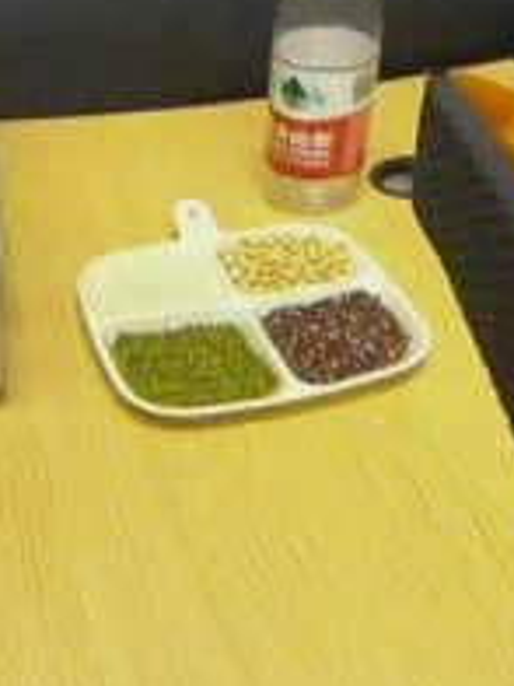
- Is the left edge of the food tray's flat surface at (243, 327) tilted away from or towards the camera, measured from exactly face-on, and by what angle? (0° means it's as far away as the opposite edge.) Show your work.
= Normal (right, down, forward): x=0.04, y=-0.68, z=-0.74
Result: towards the camera by 2 degrees
